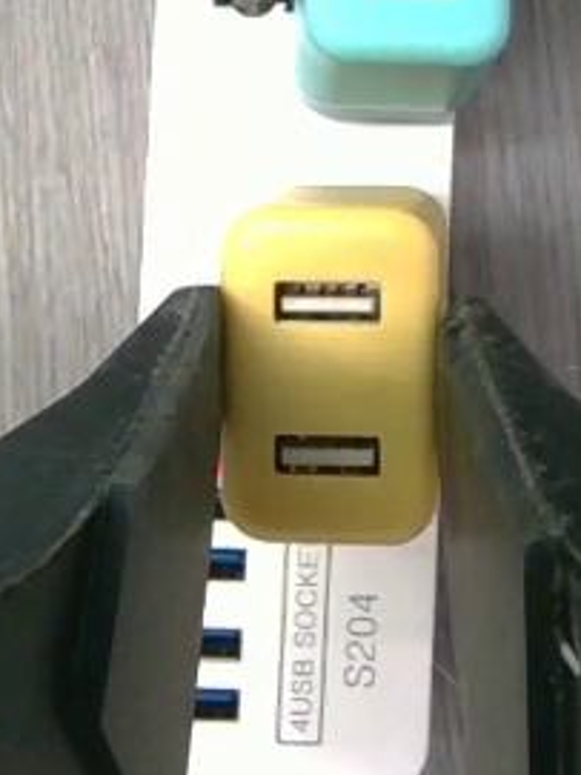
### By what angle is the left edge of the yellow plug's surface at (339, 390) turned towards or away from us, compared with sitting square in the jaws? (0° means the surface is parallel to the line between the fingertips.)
away by 3 deg

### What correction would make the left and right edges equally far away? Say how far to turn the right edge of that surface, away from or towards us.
turn it away from us by 3 deg

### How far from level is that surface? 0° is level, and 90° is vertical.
7 deg

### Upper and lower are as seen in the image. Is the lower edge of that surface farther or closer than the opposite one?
farther

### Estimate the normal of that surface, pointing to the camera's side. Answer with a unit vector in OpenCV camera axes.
(-0.09, 0.23, -0.97)

